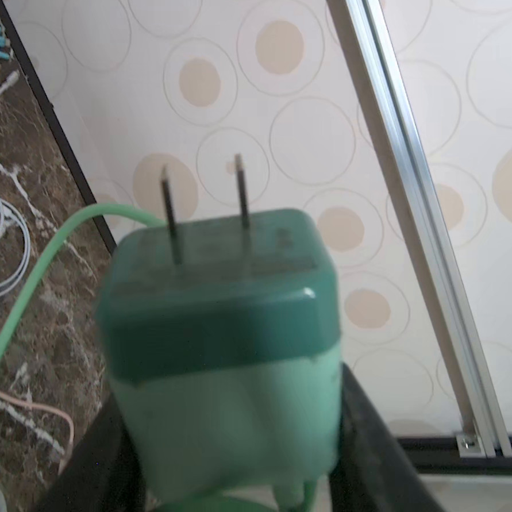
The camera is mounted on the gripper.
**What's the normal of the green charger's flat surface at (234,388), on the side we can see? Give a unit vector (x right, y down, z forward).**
[0.06, 0.49, -0.87]

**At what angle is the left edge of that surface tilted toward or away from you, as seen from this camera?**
1° toward

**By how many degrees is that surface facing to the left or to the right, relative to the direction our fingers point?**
0°

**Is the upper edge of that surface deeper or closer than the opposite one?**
closer

